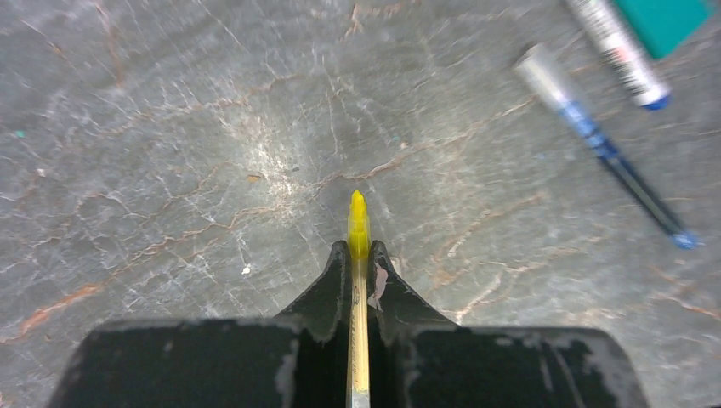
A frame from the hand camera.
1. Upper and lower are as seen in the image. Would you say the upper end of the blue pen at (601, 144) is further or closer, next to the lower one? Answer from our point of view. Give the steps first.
Ends: upper (523, 54); lower (689, 249)
Axis, lower to upper (right, down, forward): [-0.74, -0.64, -0.22]
Result: closer
